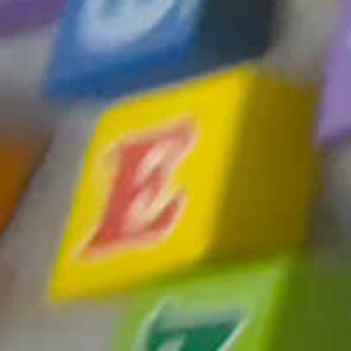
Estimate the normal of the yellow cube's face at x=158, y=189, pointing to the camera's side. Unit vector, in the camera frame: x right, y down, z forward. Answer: [-0.72, -0.19, -0.67]
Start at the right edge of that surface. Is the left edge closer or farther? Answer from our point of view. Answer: farther
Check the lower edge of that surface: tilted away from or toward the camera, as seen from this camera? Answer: toward the camera
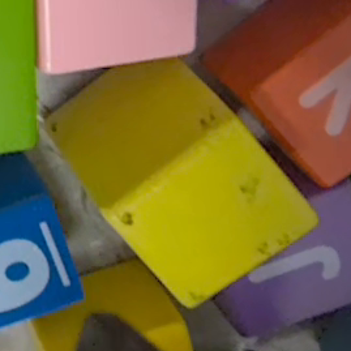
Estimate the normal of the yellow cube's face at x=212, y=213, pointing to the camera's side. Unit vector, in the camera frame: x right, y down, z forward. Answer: [0.43, 0.57, -0.70]
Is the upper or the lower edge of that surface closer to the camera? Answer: the upper edge
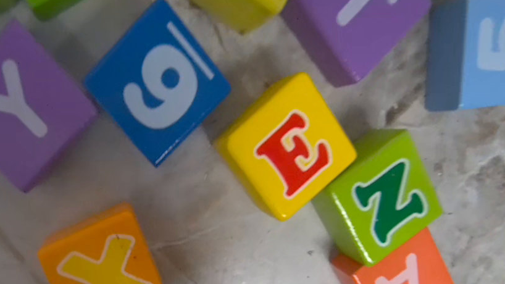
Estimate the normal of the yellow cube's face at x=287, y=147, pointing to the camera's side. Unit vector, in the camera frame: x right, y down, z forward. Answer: [0.29, 0.04, -0.96]
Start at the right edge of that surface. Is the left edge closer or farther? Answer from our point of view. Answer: closer
